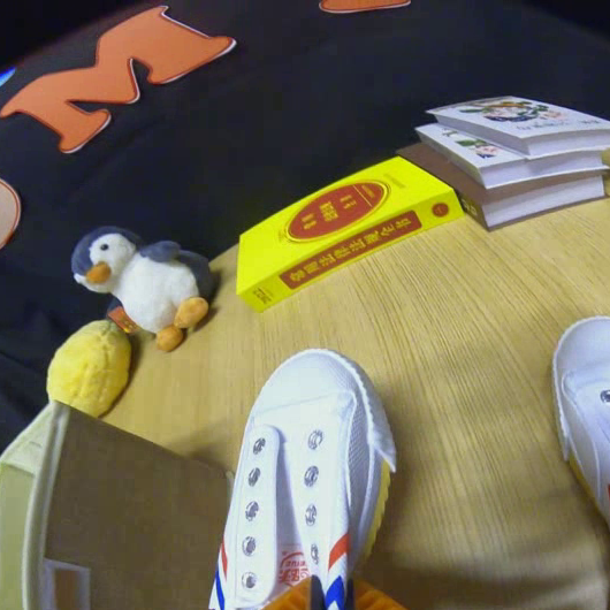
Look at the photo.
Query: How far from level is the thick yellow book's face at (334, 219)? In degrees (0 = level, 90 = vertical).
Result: 5 degrees.
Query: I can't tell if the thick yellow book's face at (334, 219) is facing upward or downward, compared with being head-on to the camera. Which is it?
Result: Up.
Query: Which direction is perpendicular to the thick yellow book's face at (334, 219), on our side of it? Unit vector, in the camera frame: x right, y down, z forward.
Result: [-0.54, -0.63, -0.56]
